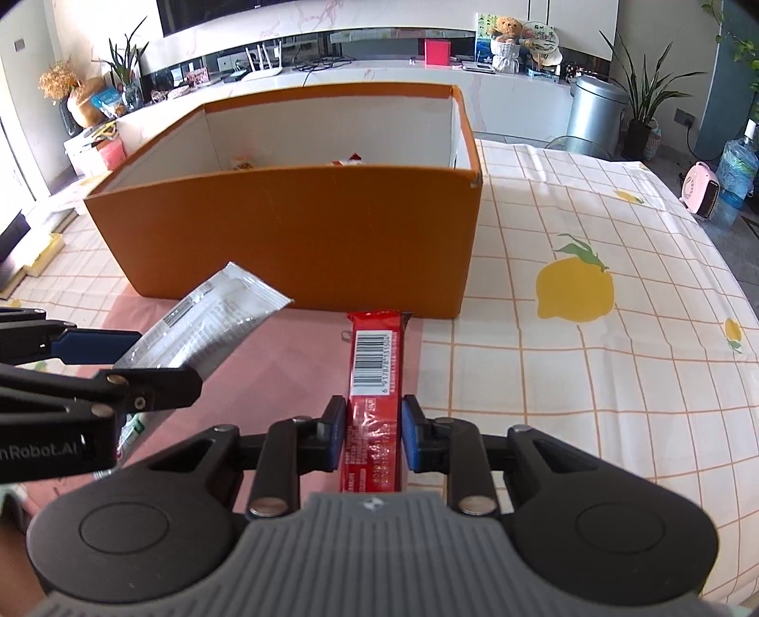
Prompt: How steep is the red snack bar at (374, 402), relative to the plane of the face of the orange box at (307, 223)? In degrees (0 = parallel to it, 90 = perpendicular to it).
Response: 84 deg

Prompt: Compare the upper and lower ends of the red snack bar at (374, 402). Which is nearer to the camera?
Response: lower

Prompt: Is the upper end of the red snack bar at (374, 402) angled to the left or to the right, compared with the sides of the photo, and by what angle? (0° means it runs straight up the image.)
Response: 3 deg right

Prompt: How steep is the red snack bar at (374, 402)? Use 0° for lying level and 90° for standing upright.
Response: 5 deg

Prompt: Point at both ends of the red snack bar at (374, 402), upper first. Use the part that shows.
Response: (379, 310) and (368, 493)

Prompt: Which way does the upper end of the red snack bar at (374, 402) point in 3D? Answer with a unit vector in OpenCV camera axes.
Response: x=0.05, y=-0.80, z=0.60

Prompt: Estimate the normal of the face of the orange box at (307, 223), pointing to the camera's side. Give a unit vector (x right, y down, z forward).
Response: x=-0.12, y=0.75, z=-0.65

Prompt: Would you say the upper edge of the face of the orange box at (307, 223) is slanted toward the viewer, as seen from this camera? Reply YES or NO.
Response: YES

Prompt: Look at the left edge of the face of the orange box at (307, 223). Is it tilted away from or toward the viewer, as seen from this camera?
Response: away

